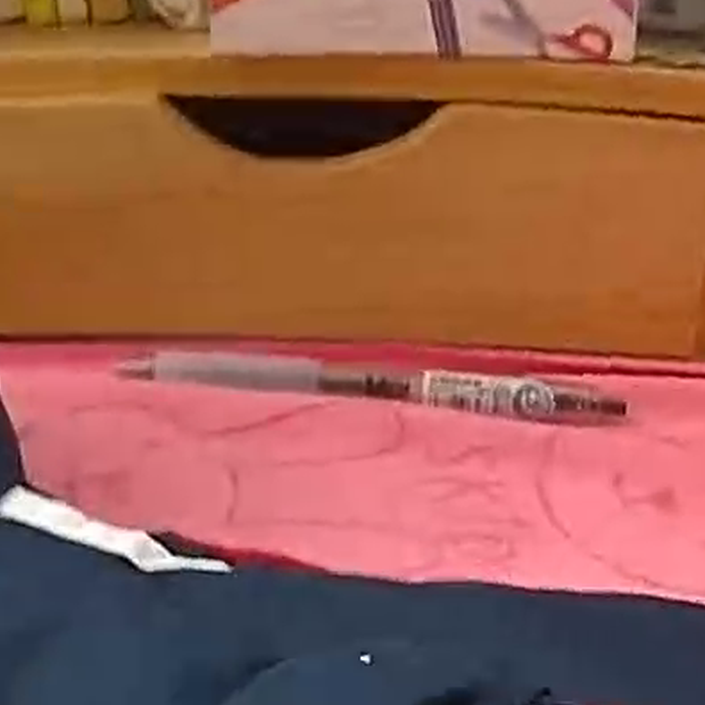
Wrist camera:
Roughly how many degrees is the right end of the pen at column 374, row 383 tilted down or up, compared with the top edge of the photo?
6 degrees down
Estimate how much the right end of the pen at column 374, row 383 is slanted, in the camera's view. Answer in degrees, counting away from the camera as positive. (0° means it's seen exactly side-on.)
-5
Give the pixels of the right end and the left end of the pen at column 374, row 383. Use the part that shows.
column 627, row 411 and column 119, row 360
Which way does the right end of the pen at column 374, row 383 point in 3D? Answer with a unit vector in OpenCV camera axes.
[0.99, 0.09, -0.10]
